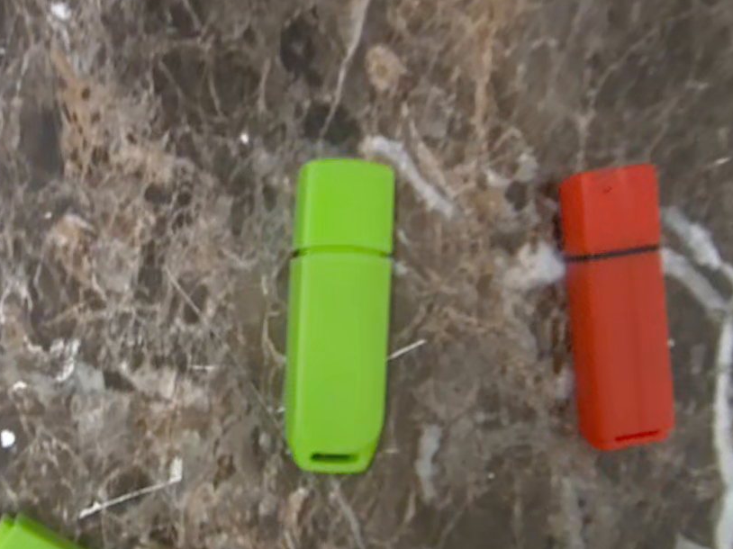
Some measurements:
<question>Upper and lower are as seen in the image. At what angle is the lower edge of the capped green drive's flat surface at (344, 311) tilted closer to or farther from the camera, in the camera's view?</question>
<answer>closer to the camera by 1°</answer>
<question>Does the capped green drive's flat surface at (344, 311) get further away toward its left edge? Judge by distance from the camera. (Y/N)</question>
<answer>N</answer>
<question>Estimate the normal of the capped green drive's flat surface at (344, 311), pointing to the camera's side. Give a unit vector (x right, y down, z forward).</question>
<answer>(0.41, -0.06, -0.91)</answer>
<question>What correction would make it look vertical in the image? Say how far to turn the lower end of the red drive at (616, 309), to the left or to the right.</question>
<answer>turn it to the left by 6°</answer>
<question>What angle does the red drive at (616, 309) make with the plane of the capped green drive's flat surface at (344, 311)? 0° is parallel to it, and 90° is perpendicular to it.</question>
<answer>1°</answer>
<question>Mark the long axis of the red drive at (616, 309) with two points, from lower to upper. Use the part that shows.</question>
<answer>(631, 451) and (600, 168)</answer>
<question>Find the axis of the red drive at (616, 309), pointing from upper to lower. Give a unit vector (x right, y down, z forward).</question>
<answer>(0.15, 0.99, 0.02)</answer>
